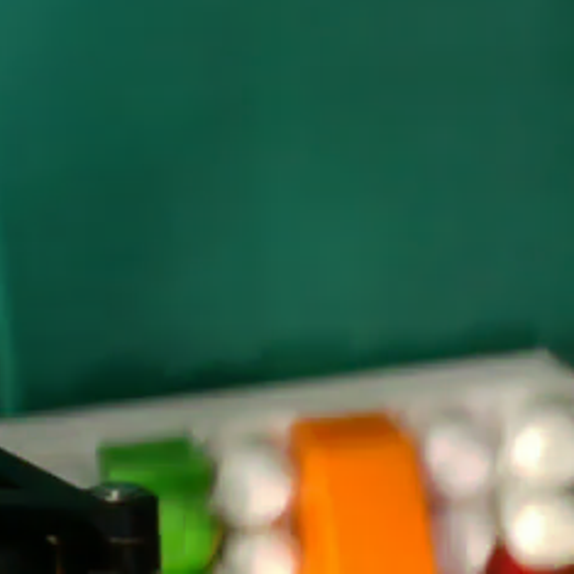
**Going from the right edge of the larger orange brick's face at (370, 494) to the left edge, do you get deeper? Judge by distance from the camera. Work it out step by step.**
Normal (right, down, forward): [0.29, 0.24, -0.93]
Result: no

